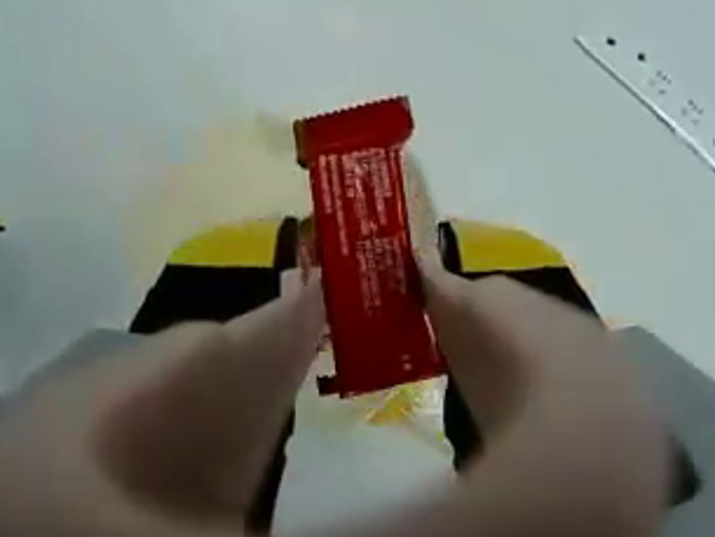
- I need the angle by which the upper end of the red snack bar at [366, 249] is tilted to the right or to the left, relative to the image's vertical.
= 10 degrees left
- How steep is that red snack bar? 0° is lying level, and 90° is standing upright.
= 17 degrees
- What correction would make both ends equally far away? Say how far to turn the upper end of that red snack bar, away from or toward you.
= turn it 5 degrees away from me
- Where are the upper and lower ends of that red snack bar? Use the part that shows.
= [343, 106] and [392, 390]
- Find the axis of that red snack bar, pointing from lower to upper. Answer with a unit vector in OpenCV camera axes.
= (-0.16, -0.98, -0.11)
